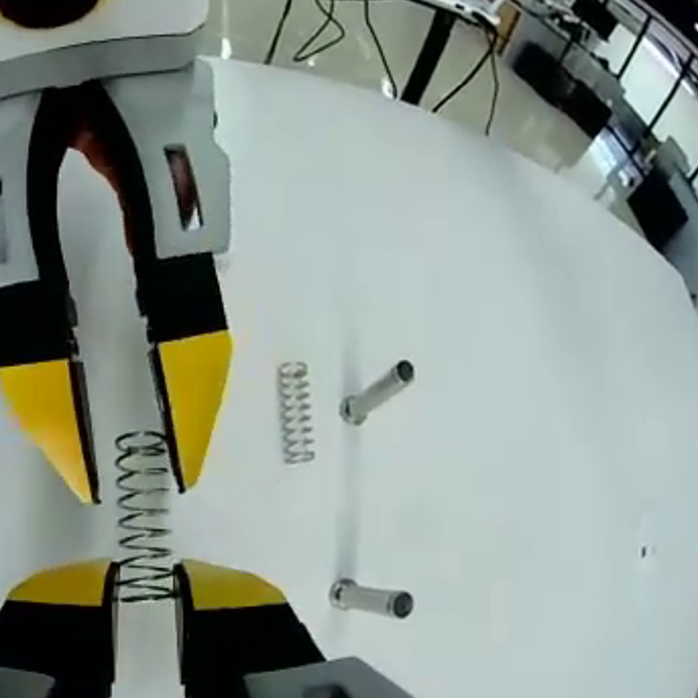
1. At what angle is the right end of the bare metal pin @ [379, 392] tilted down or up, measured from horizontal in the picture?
up by 37°
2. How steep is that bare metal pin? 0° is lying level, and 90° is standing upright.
87°
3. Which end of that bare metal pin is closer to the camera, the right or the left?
right
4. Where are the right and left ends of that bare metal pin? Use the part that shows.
[412, 366] and [344, 418]
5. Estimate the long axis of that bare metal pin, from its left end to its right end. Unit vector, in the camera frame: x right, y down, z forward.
x=0.41, y=-0.43, z=-0.80
